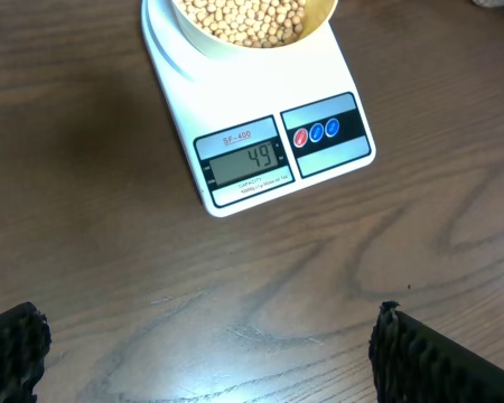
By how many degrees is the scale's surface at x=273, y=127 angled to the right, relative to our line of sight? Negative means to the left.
21
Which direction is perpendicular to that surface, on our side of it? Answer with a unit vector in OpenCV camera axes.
x=0.29, y=-0.06, z=-0.96
